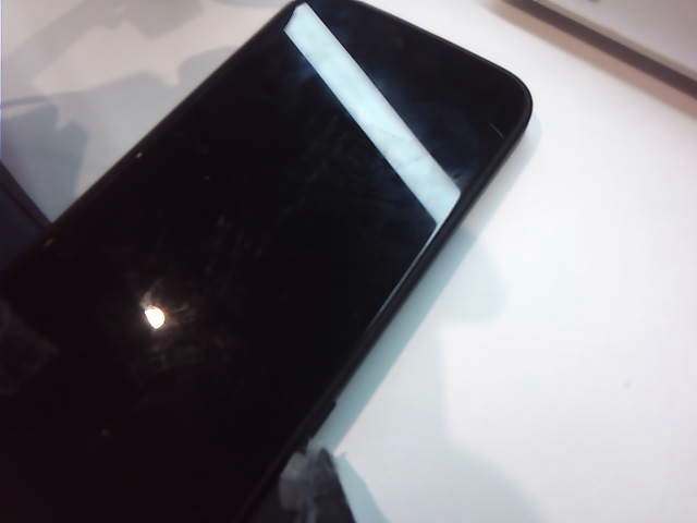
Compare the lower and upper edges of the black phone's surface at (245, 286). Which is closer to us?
Lower
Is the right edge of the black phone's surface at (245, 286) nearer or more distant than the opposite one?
Nearer
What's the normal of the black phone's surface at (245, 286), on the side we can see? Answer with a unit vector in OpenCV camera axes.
[-0.11, -0.44, -0.89]
